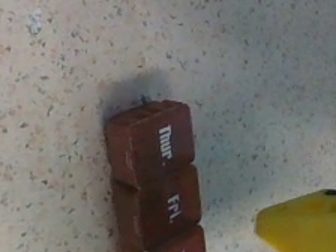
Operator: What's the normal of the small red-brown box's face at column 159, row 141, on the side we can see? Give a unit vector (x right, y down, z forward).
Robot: (0.70, 0.16, -0.70)
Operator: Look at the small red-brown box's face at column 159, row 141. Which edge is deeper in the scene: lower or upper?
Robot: Lower.
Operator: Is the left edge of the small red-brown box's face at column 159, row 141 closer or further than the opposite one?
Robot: Closer.
